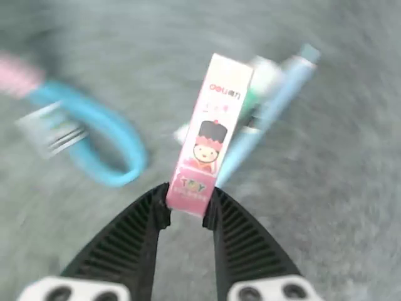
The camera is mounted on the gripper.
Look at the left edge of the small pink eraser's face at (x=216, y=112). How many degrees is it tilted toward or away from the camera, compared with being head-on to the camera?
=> 5° toward.
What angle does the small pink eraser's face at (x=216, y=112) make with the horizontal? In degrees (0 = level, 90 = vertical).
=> 2°.
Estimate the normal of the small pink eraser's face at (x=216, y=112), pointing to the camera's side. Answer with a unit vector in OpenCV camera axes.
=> [0.03, 0.17, -0.99]
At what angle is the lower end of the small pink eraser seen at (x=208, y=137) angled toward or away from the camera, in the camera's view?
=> 8° away.
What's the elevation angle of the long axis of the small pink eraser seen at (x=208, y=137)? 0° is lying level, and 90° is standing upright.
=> 3°.
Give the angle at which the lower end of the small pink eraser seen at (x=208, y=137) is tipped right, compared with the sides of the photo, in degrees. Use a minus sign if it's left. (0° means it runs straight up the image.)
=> -18
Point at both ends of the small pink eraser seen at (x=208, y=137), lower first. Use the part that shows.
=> (x=184, y=212) and (x=233, y=59)
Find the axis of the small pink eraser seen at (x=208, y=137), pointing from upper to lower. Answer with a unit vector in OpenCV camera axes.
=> [-0.30, 0.94, 0.18]
